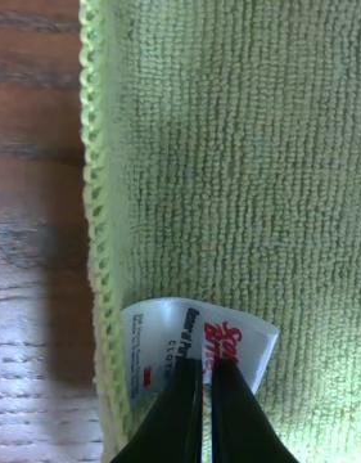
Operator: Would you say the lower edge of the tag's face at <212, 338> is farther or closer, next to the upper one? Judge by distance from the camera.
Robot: Farther
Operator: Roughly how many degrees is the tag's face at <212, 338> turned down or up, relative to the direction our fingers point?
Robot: 15° up
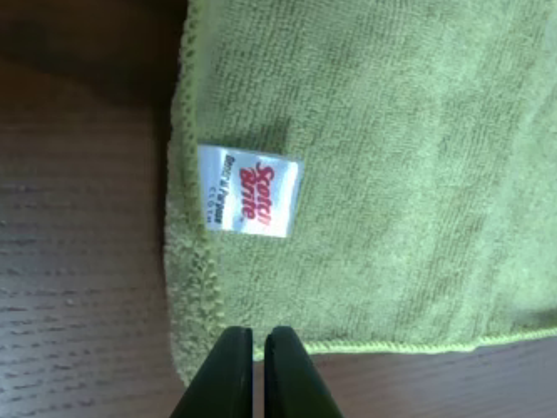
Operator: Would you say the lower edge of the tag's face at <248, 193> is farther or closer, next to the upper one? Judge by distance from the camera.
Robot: Farther
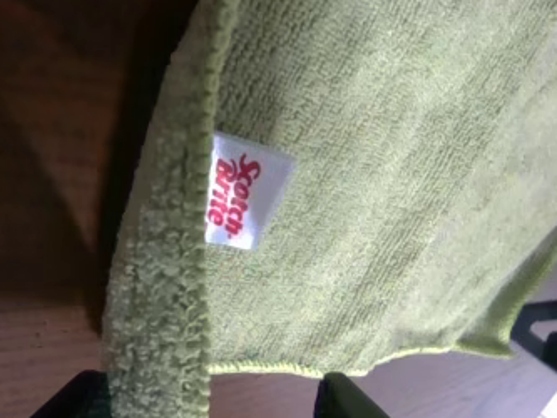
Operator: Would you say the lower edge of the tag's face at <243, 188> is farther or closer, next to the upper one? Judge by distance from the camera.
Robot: Farther
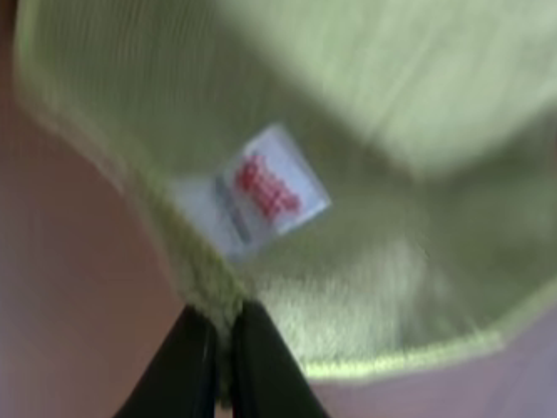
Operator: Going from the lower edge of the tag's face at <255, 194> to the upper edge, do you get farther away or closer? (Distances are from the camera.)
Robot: Closer
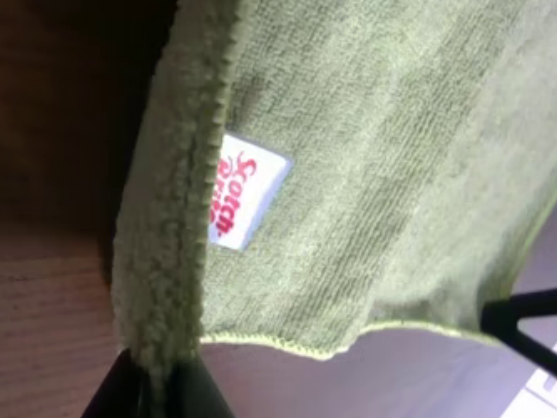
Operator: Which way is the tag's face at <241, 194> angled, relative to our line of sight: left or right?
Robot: Right
